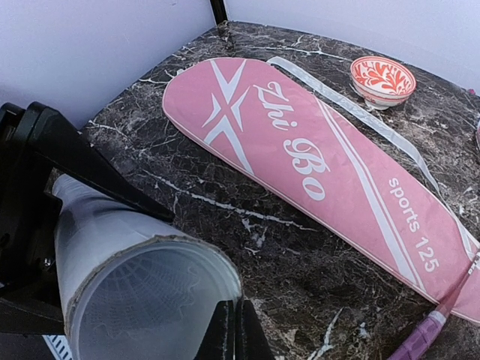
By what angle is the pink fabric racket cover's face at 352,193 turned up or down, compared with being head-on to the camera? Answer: 28° up
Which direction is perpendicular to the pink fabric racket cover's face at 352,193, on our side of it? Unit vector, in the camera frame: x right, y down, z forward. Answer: (-0.20, -0.51, -0.84)
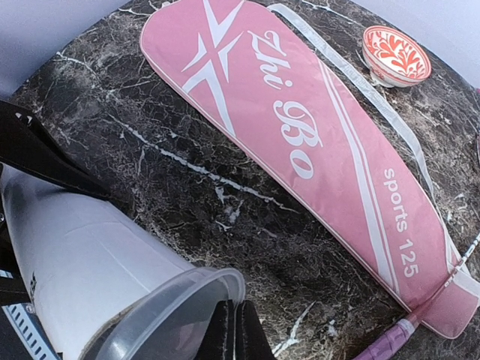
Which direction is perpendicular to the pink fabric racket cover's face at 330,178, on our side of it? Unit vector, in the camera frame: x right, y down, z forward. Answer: (-0.05, -0.31, -0.95)
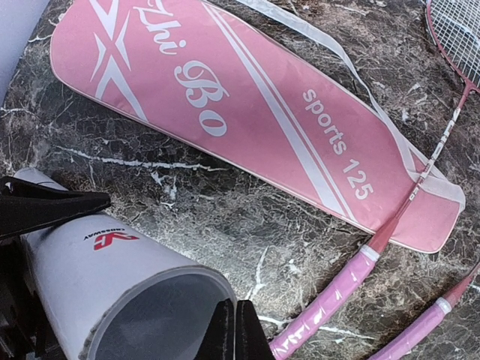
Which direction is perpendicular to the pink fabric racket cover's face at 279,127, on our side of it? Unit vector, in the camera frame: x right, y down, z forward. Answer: (-0.20, 0.02, -0.98)
